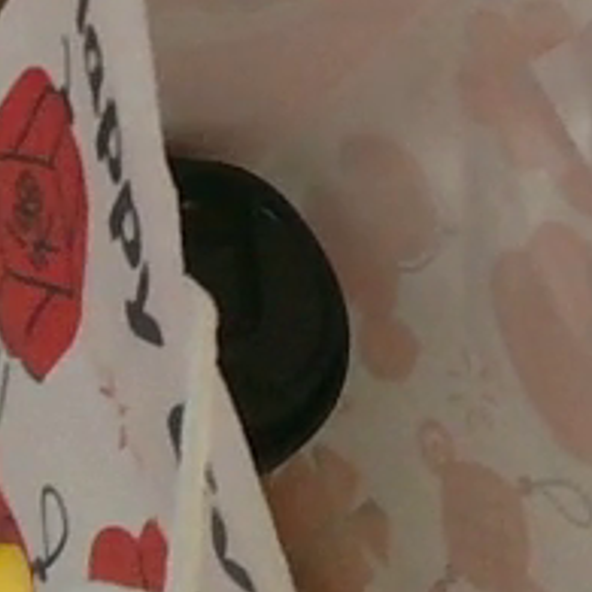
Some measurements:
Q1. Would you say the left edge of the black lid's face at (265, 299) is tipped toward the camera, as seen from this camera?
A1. Yes

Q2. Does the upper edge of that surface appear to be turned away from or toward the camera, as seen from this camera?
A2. Away

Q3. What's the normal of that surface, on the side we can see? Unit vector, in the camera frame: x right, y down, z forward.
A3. (0.57, -0.33, -0.75)

